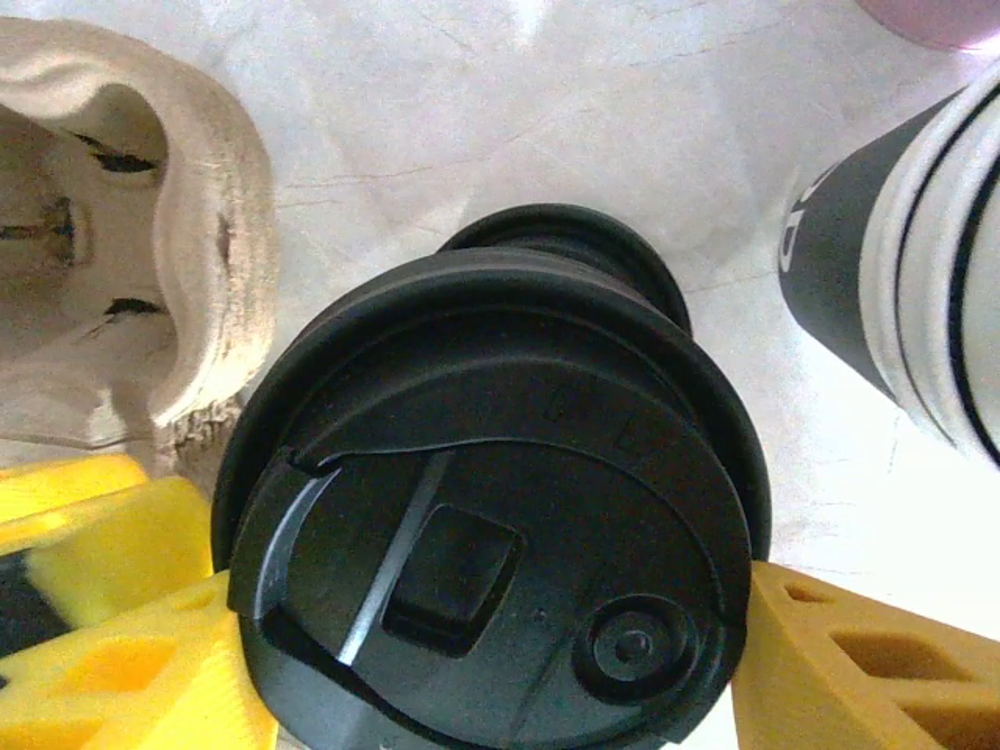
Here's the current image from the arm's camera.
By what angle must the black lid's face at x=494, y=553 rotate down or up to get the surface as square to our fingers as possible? Turn it 13 degrees down
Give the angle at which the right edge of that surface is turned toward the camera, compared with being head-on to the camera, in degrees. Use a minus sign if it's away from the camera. -2
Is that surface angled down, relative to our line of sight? Yes
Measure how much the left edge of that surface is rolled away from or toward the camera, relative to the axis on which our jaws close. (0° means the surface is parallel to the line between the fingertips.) 2 degrees toward
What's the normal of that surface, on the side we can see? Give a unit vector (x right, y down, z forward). (0.04, 0.22, -0.97)
